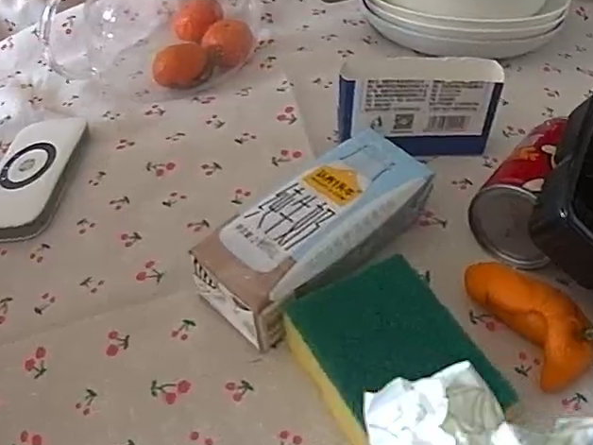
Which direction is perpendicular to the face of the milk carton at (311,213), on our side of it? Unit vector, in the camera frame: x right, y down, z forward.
x=-0.02, y=-0.68, z=-0.74

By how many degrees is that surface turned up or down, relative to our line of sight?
up by 43 degrees

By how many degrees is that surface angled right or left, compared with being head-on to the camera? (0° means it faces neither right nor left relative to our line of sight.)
0 degrees

